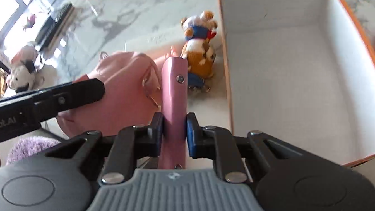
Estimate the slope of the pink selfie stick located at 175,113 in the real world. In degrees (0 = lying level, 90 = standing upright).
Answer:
10°
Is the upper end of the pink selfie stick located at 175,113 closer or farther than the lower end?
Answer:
farther
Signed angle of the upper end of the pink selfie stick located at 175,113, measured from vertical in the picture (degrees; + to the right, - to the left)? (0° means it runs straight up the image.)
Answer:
1
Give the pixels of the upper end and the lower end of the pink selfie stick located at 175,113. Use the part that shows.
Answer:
175,57 and 174,169
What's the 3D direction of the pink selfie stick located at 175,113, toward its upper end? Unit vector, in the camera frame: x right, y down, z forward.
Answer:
x=-0.01, y=-0.97, z=0.24
